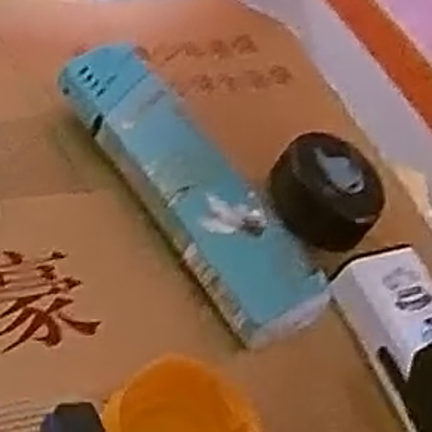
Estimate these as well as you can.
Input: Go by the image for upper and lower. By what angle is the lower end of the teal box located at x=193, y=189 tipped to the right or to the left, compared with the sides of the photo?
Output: right by 37 degrees
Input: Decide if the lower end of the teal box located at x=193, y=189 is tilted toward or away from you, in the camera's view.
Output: toward
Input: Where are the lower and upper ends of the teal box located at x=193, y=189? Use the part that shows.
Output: x=298, y=332 and x=82, y=50
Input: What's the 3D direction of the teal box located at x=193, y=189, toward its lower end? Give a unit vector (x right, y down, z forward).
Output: x=0.57, y=0.74, z=-0.36
